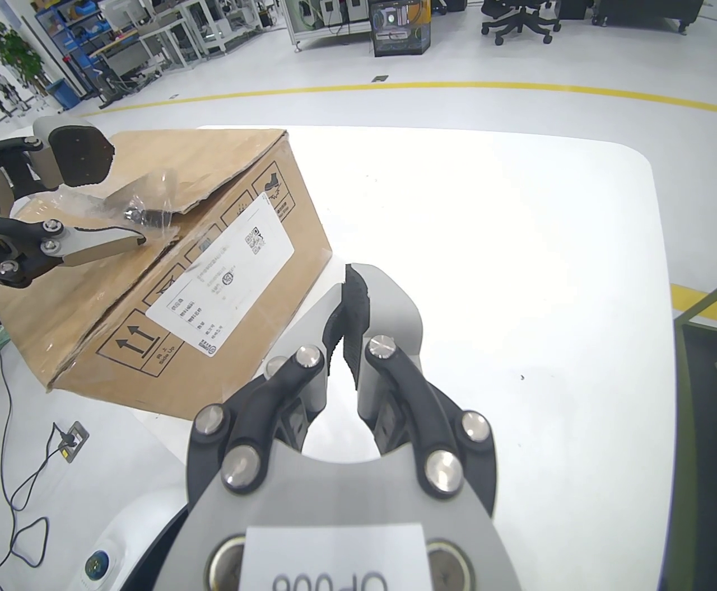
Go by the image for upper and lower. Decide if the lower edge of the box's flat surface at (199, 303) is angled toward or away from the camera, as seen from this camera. Away from the camera.
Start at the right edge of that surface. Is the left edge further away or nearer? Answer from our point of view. Nearer.
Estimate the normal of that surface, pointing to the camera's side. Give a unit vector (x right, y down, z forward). (0.87, 0.30, -0.39)
